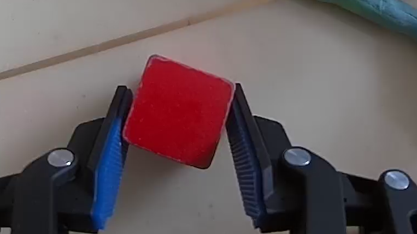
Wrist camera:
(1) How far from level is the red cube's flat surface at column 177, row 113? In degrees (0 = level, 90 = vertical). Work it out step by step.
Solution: Normal (right, down, forward): (0.06, 0.02, -1.00)
Up: (0.07, 0.01, -1.00)
Result: 1°
